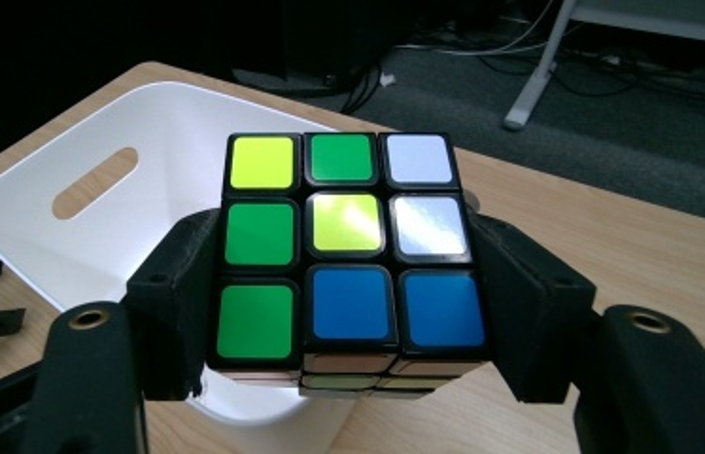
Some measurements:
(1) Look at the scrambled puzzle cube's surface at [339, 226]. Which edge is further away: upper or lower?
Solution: Upper.
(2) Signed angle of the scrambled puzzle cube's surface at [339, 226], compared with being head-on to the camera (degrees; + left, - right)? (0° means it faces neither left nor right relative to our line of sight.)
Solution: -3
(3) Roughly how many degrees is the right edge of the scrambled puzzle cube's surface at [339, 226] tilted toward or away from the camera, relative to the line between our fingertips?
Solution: Toward by 2°.
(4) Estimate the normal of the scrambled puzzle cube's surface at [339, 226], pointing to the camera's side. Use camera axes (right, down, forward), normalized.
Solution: (0.07, -0.47, -0.88)
